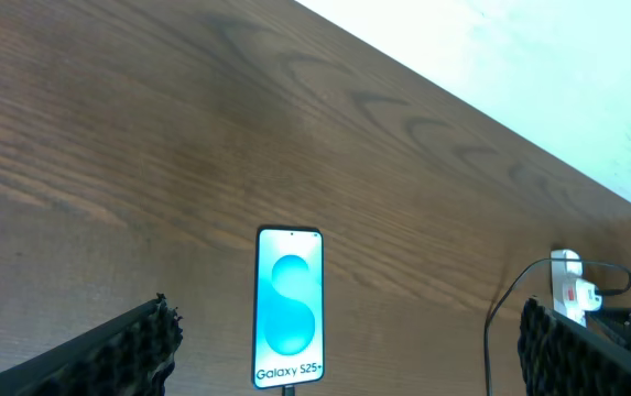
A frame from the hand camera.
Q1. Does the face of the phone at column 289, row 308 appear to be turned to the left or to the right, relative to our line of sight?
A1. Right

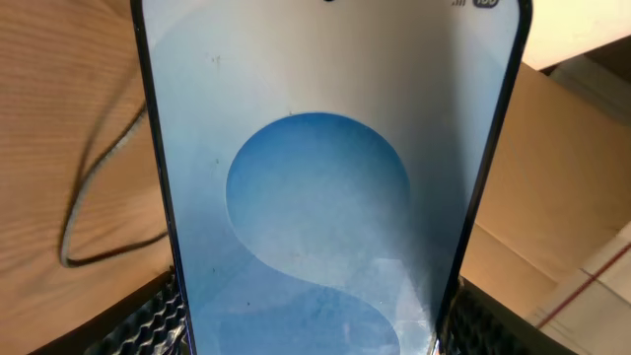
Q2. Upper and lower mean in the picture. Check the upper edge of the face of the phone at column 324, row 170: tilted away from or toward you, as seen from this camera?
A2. Toward

